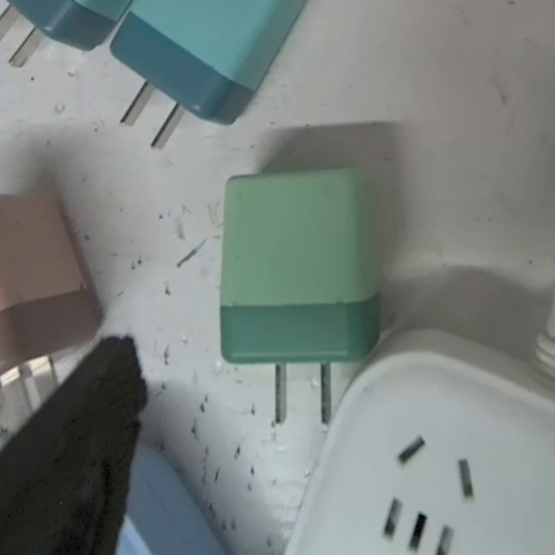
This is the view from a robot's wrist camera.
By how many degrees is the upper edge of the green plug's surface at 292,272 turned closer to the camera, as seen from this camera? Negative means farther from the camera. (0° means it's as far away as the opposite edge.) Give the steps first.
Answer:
Normal (right, down, forward): [-0.26, 0.10, -0.96]
Result: 6
